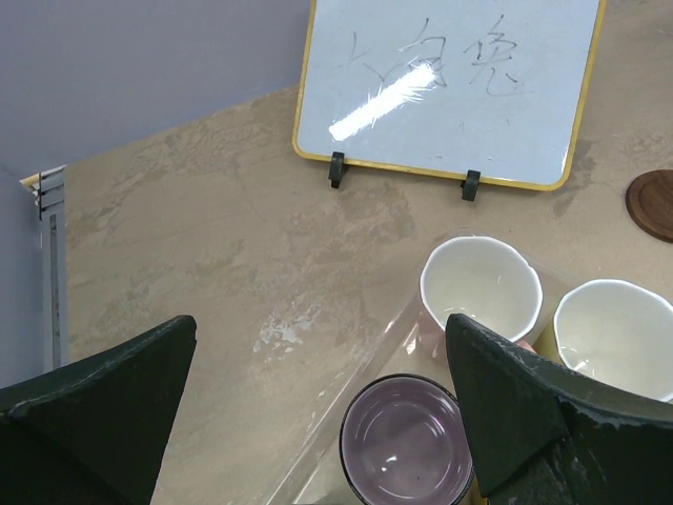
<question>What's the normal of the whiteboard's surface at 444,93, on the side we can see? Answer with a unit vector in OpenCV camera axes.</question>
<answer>(-0.24, 0.07, -0.97)</answer>
